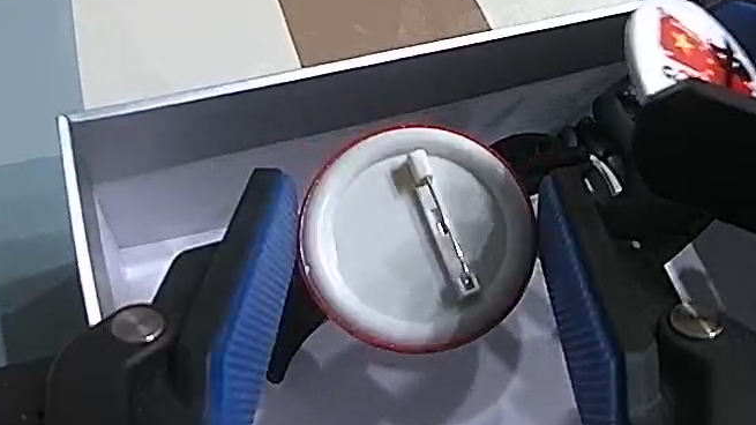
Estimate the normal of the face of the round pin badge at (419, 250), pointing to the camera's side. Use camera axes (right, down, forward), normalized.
x=0.07, y=-0.18, z=-0.98

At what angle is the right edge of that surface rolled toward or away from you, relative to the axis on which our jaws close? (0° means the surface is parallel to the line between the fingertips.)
away from me by 6°

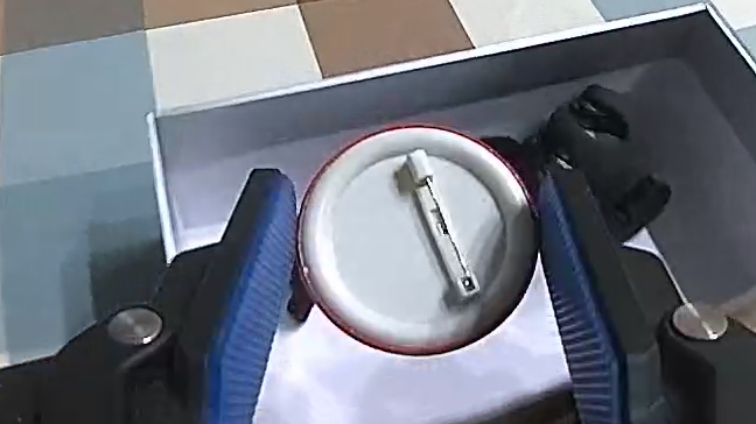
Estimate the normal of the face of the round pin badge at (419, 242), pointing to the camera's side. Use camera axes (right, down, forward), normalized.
x=-0.04, y=-0.27, z=-0.96

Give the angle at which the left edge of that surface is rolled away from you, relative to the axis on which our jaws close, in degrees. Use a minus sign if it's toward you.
0

